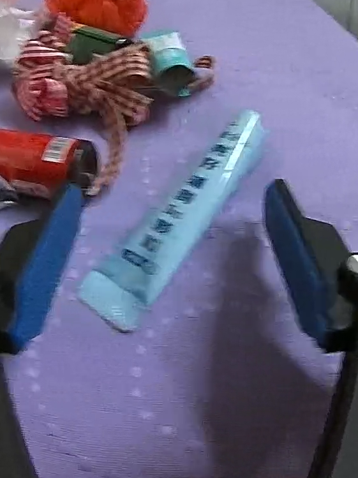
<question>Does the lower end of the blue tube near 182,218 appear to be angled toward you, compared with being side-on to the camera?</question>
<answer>Yep</answer>
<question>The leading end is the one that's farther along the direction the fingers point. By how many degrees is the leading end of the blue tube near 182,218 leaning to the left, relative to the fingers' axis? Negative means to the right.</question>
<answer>-39</answer>
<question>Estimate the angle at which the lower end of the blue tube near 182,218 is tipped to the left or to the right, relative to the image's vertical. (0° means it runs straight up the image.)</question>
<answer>To the left by 39 degrees</answer>
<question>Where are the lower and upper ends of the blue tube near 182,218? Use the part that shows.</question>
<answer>98,316 and 261,116</answer>
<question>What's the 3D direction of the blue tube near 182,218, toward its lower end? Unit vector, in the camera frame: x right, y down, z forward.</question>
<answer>(-0.58, 0.73, -0.36)</answer>
